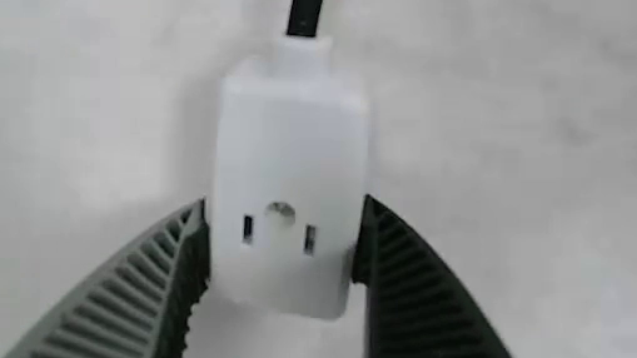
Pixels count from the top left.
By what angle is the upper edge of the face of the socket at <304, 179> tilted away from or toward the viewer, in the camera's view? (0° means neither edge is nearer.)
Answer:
22° toward the viewer
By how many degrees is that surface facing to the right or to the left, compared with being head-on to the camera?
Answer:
4° to the left
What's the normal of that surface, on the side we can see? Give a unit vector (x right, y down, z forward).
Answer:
[-0.04, 0.37, -0.93]
